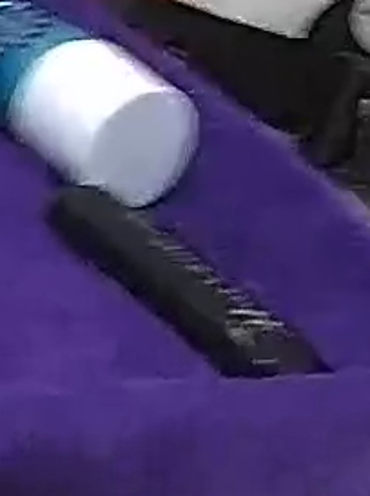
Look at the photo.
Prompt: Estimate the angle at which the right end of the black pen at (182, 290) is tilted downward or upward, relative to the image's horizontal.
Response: 37 degrees downward.

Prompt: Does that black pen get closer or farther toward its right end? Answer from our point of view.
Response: Closer.

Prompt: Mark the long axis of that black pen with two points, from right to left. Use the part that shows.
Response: (305, 391) and (52, 197)

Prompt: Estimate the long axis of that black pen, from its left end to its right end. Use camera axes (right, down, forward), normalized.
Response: (0.76, 0.51, -0.40)

